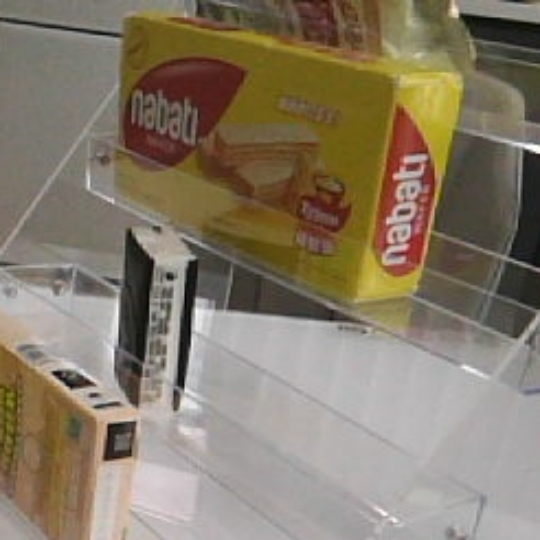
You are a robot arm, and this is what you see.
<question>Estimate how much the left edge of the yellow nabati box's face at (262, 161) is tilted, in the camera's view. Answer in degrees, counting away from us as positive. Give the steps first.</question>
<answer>Normal (right, down, forward): [-0.76, 0.07, -0.64]
Result: 50</answer>
